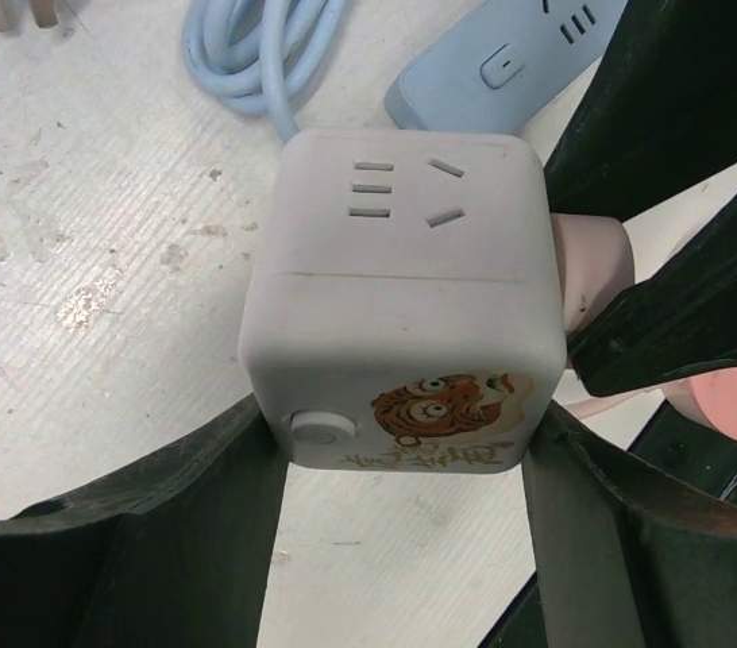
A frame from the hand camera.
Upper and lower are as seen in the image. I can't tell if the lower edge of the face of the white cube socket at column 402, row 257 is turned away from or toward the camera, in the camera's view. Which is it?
Toward.
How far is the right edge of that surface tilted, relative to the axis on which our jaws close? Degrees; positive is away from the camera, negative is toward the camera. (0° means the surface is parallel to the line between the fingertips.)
4
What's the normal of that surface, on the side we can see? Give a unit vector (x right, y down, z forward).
(-0.02, -0.51, -0.86)
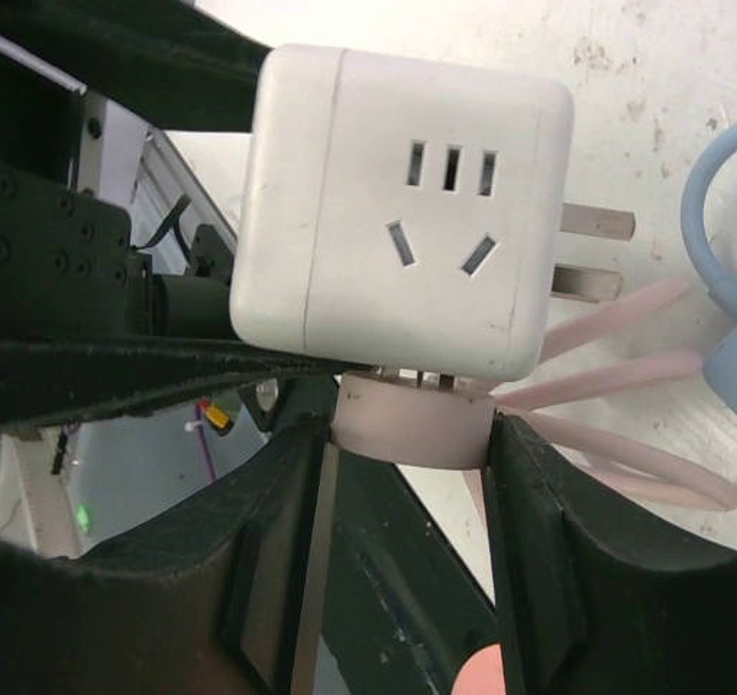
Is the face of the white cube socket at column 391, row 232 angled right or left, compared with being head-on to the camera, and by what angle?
Left by 2°.
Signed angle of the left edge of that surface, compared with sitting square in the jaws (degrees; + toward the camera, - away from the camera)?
0
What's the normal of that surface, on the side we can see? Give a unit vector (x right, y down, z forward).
(-0.07, 0.03, -1.00)
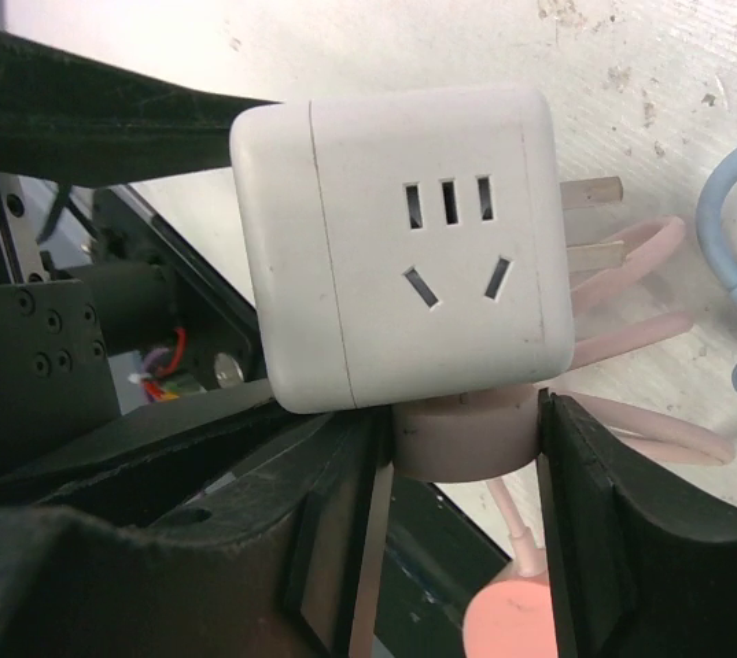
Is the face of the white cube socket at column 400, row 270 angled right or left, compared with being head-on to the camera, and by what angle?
Left by 1°.
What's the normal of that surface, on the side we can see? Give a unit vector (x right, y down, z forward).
(-0.08, 0.12, -0.99)
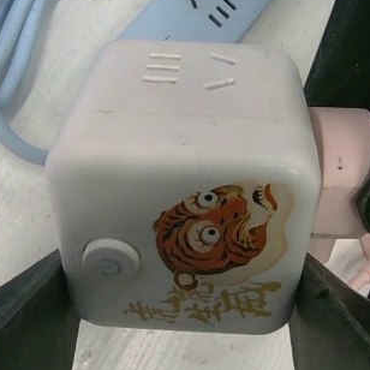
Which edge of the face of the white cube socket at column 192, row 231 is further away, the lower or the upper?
Lower.
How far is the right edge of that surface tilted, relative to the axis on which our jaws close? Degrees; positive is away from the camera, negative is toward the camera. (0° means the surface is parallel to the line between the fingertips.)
0
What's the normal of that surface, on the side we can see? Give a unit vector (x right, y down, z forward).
(-0.04, 0.57, -0.82)
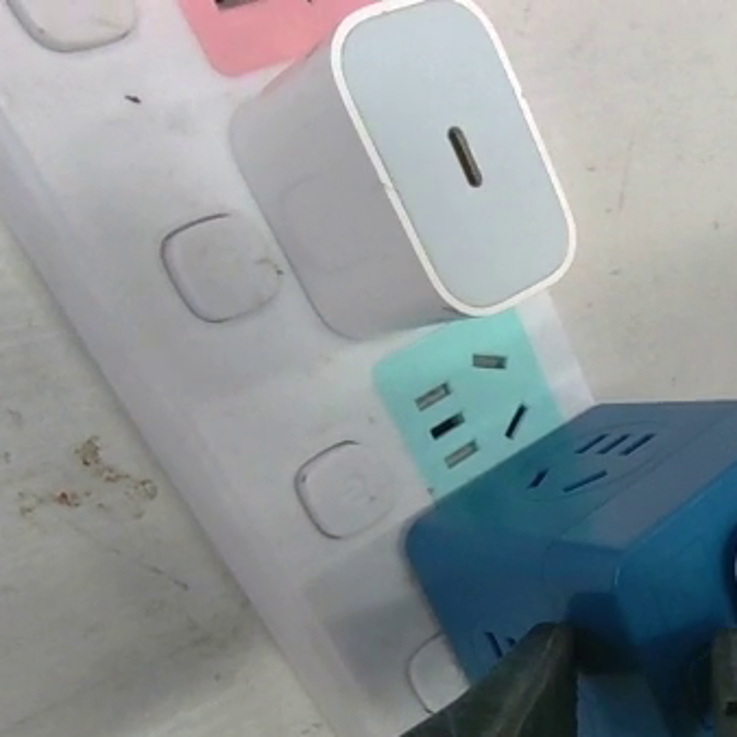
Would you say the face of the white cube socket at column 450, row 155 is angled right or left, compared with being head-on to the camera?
Right.
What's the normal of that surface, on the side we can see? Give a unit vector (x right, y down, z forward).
(0.38, -0.06, -0.92)
